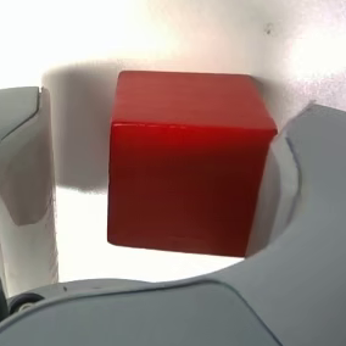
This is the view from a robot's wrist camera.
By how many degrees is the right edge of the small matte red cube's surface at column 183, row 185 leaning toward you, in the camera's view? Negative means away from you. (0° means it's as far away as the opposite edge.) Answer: -2
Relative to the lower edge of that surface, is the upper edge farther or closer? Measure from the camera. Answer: closer
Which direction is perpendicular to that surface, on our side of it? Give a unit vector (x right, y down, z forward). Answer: [0.01, 0.45, -0.89]
